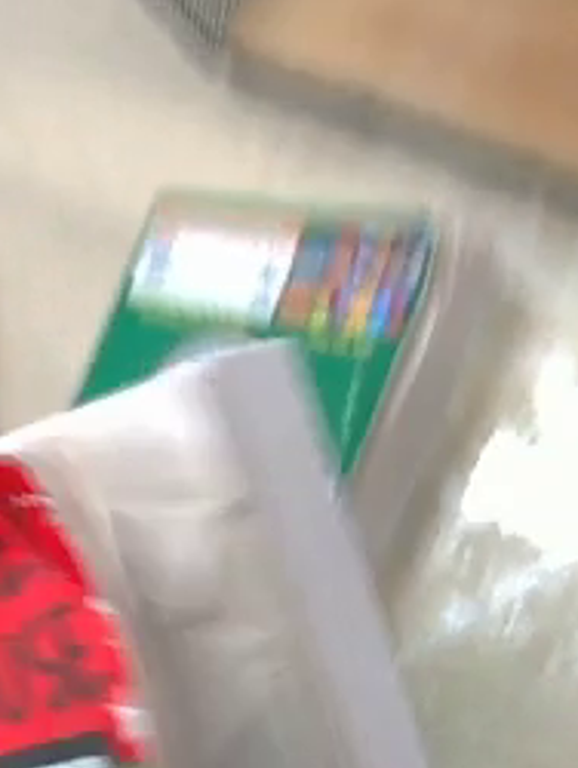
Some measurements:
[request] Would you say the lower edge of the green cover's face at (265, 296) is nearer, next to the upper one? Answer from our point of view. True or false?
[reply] true
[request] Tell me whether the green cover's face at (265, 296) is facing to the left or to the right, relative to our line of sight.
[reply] to the left
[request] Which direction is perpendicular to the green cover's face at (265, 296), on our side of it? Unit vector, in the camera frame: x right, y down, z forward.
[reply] [-0.54, -0.38, -0.75]
